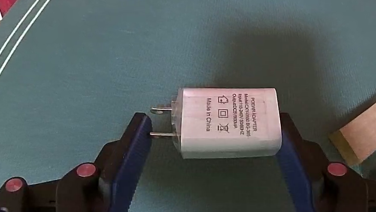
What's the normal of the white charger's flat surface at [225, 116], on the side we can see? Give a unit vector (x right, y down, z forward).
(-0.03, -0.39, -0.92)
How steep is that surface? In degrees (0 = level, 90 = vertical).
8°
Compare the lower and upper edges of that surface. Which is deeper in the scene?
upper
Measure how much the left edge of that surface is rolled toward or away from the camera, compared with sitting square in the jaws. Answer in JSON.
{"direction": "toward", "degrees": 2}
